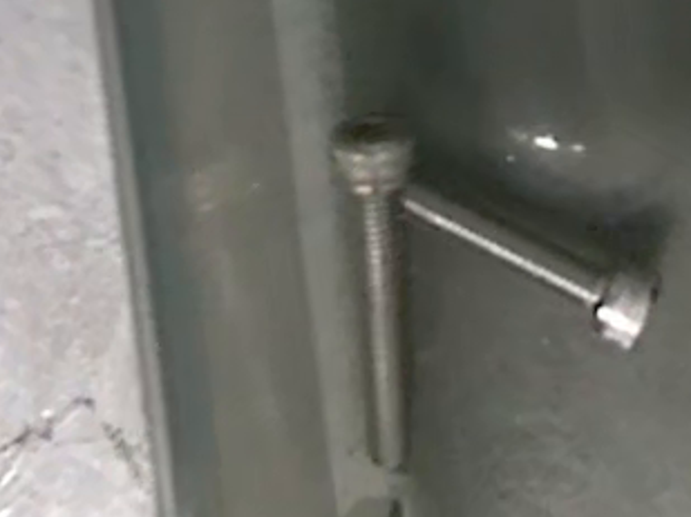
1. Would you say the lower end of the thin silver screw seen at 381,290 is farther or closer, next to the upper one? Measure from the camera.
Farther
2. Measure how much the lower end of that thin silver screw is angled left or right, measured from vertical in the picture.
4 deg right
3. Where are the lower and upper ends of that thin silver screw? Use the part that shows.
392,469 and 370,118
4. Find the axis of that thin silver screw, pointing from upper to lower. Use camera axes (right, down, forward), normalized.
x=0.08, y=0.96, z=0.28
